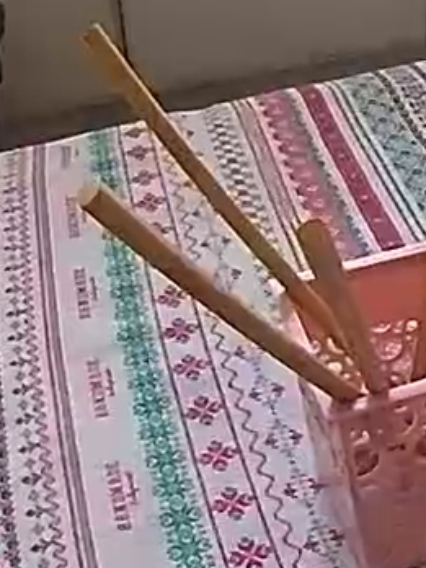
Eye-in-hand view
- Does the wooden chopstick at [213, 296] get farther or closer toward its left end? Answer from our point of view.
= closer
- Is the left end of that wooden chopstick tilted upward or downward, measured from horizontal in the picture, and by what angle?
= up by 38 deg
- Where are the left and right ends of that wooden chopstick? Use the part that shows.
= [81, 189] and [351, 398]
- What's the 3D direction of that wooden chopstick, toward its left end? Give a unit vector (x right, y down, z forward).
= [-0.58, -0.44, -0.69]
